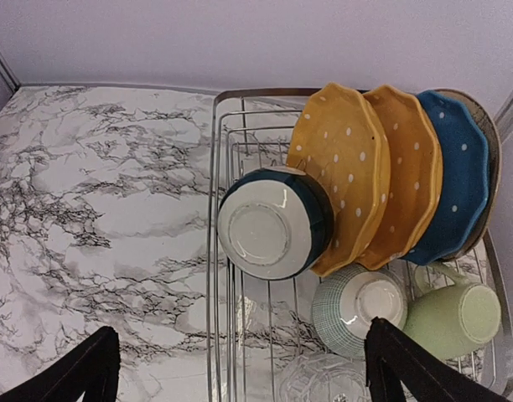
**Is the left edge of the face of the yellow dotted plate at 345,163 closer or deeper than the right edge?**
deeper

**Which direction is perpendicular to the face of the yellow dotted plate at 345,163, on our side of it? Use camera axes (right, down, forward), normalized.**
x=-0.97, y=-0.06, z=-0.25

